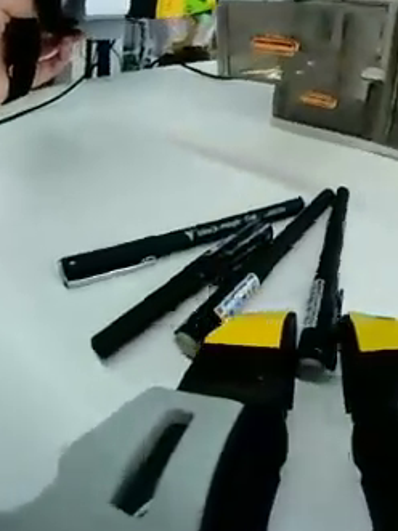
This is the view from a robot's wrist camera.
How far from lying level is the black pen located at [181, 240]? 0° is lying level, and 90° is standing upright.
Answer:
0°
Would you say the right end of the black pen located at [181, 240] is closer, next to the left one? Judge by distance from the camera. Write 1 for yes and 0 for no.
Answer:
0
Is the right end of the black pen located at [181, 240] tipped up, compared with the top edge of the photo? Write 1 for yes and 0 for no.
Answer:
1
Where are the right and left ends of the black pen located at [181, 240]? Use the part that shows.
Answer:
[303, 201] and [60, 275]
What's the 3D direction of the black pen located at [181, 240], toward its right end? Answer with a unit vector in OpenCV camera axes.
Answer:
x=0.90, y=-0.33, z=0.28
